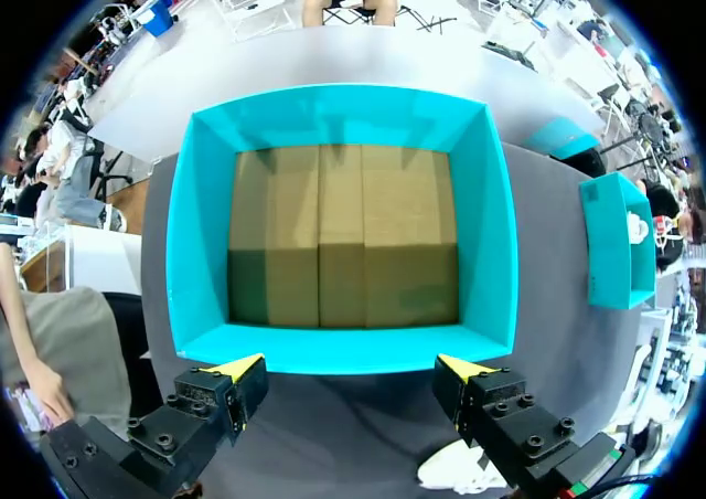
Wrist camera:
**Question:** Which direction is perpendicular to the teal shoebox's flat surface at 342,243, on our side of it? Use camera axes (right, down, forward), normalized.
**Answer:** [0.02, -0.08, -1.00]

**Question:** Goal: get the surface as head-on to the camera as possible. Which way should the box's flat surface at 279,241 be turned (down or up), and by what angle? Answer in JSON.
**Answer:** {"turn": "down", "degrees": 7}

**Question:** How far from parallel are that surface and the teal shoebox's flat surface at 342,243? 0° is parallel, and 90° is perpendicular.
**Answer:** 0 degrees

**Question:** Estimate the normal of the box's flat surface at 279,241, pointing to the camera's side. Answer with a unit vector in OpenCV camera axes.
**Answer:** [0.01, -0.08, -1.00]

